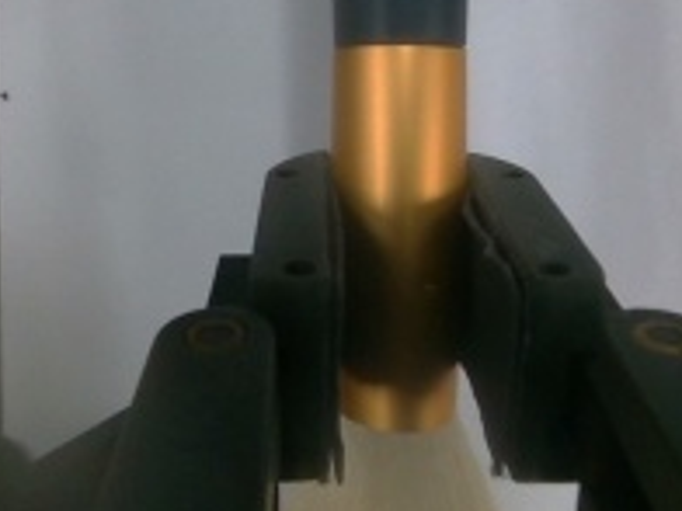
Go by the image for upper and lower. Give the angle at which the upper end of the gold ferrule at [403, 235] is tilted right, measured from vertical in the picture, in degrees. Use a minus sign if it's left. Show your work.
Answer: Ends: upper [408, 46]; lower [397, 430]
Result: 2
